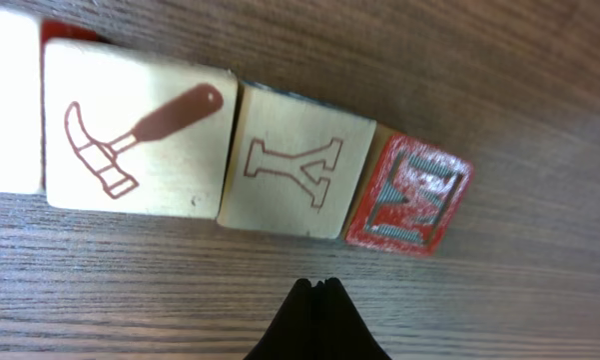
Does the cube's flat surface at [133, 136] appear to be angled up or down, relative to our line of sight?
Down.
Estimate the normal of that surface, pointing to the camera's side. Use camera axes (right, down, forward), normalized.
(0.27, 0.33, -0.90)
